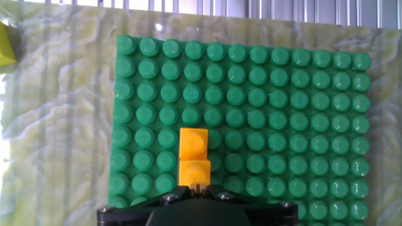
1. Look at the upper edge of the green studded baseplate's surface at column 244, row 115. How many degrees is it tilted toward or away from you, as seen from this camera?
Away by 3°
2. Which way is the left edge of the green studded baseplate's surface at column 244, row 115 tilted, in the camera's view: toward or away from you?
Toward
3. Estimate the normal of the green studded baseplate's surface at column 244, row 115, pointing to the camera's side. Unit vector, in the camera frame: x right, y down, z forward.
(0.10, -0.05, -0.99)
